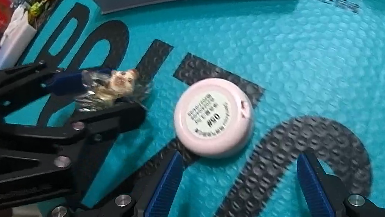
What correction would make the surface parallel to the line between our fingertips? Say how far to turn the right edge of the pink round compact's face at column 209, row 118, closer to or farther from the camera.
turn it farther from the camera by 13 degrees
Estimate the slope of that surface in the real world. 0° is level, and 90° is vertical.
1 degree
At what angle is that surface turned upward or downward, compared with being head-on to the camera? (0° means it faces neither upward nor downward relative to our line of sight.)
upward by 15 degrees
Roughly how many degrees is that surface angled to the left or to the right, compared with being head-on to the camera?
to the left by 20 degrees
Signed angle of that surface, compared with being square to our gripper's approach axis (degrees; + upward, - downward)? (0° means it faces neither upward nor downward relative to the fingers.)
36
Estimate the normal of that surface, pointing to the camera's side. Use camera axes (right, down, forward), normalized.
[-0.39, -0.29, -0.87]
